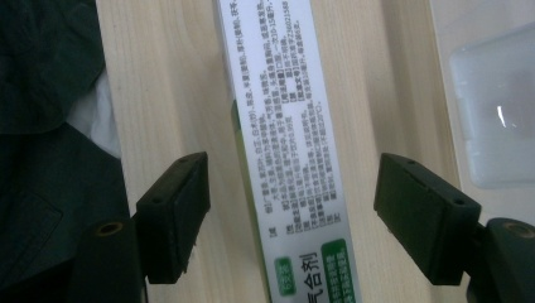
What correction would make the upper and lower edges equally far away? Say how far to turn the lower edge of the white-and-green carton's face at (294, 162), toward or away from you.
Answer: turn it 2 degrees toward me
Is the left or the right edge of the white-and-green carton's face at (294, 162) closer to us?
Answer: left
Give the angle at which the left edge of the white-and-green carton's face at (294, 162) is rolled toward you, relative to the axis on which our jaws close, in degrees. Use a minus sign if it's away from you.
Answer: 7
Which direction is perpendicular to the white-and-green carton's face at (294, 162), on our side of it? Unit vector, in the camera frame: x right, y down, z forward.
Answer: (0.13, 0.00, -0.99)
